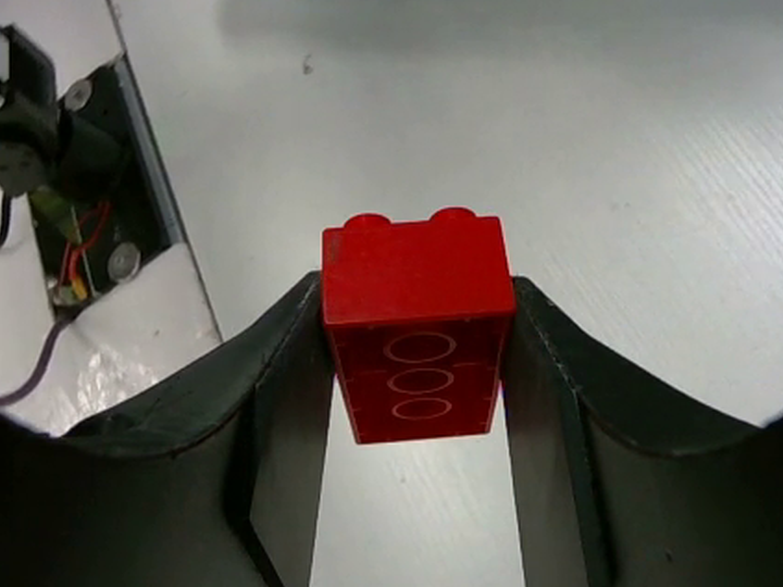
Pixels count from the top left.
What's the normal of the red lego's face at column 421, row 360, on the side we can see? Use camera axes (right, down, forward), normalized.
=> [0.05, 0.88, -0.47]
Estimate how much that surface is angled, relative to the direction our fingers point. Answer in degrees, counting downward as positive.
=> 5
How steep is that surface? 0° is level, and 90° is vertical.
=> 78 degrees
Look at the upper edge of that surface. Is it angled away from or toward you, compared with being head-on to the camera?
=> toward
